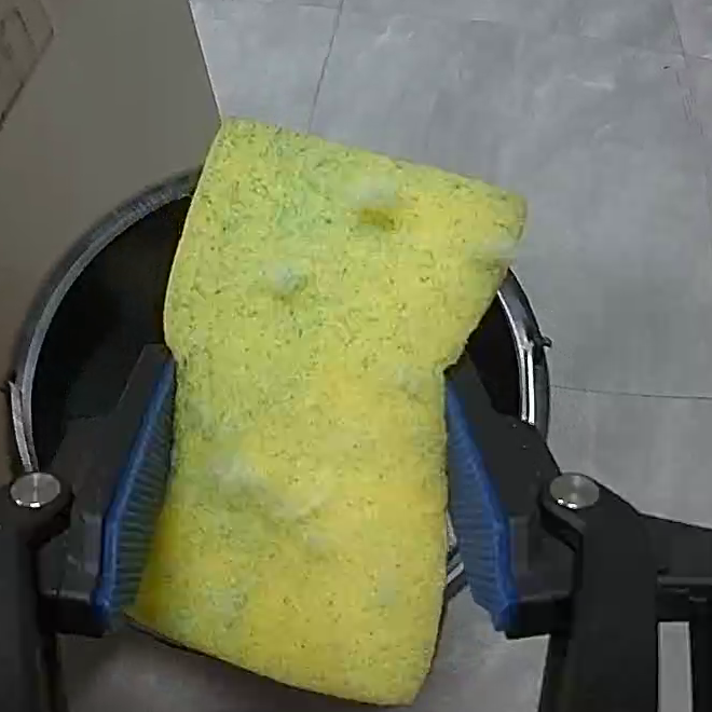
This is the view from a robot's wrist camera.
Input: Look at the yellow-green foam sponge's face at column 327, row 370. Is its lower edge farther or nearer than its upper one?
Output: nearer
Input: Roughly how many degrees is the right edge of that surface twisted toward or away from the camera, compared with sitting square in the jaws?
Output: toward by 4°
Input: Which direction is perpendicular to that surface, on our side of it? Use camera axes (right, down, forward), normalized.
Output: x=0.01, y=-0.35, z=-0.94
